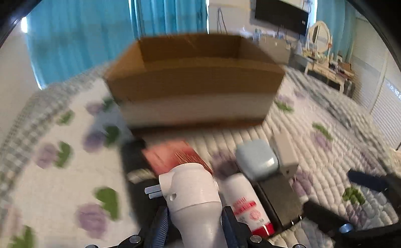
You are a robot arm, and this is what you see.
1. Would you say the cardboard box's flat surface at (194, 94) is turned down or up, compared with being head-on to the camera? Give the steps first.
Normal (right, down, forward): (0.16, 0.69, -0.70)
Result: down
